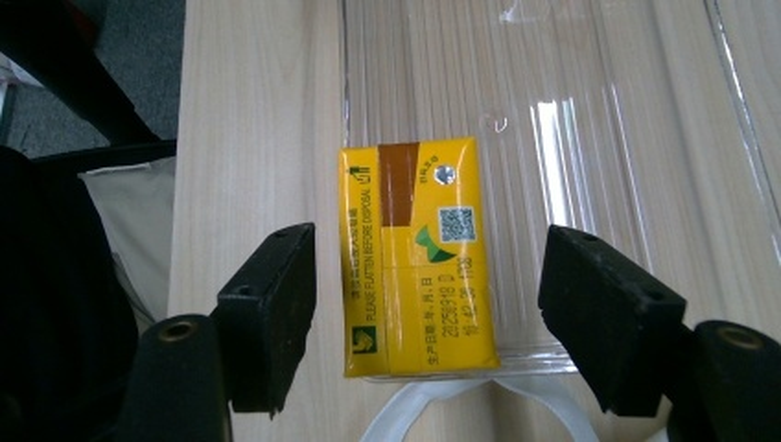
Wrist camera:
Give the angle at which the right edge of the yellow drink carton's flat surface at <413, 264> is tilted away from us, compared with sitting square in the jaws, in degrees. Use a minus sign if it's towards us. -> -3
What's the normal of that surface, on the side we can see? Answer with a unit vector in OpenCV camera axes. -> [-0.05, -0.22, -0.97]
